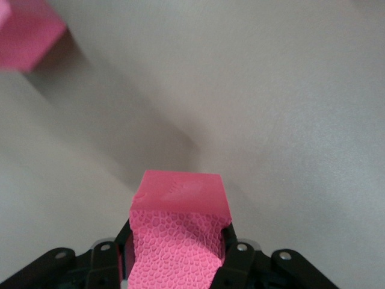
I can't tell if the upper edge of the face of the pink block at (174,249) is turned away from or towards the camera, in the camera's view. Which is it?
towards the camera
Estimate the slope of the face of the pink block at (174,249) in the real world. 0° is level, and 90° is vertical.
11 deg
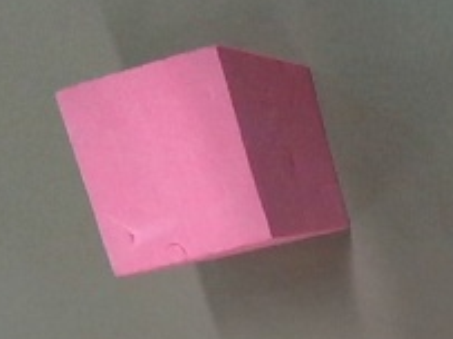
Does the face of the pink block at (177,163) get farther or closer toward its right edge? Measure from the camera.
closer
